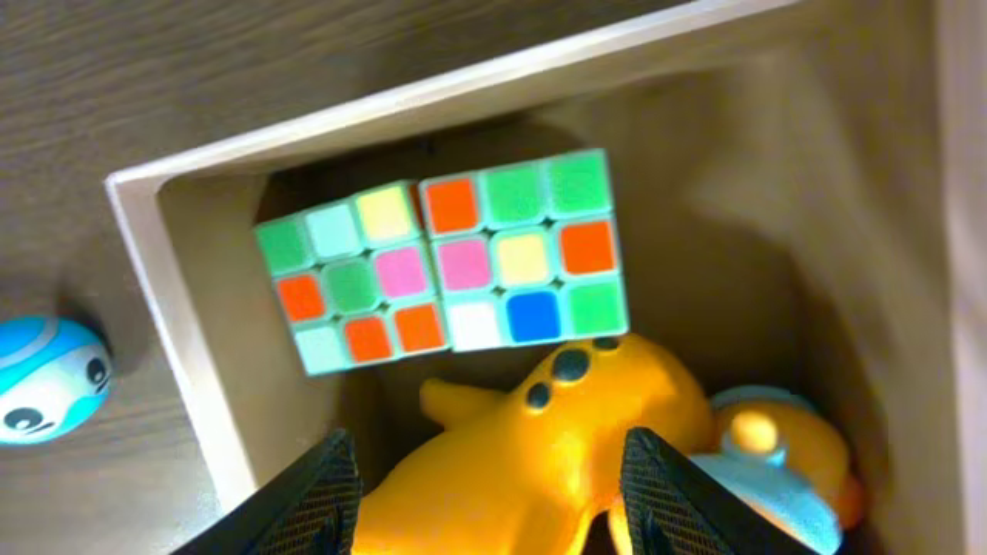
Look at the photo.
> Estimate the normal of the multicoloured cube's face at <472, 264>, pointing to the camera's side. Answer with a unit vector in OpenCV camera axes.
[-0.18, 0.21, -0.96]
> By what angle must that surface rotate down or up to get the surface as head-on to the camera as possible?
Turn it up by 11°.
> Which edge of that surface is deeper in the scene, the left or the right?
Left.
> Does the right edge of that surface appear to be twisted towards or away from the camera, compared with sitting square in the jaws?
Towards.
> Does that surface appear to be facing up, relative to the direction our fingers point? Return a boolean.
True
